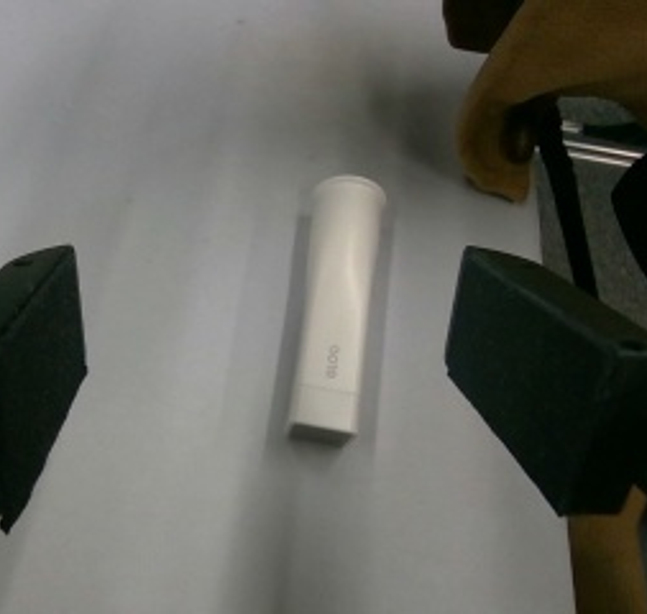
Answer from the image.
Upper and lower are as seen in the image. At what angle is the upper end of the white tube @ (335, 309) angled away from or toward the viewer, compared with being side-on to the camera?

28 deg away from the viewer

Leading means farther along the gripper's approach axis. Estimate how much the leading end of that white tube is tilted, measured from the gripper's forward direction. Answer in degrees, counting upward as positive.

47

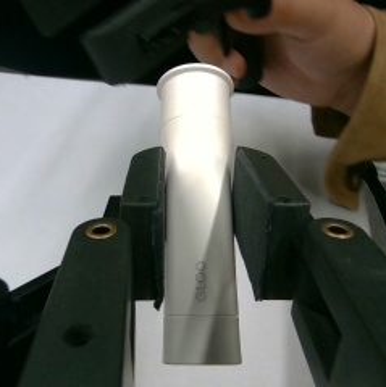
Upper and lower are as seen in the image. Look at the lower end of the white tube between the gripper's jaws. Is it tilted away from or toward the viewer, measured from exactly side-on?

toward the viewer

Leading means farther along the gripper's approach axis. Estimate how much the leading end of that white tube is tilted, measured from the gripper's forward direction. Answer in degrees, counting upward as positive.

46

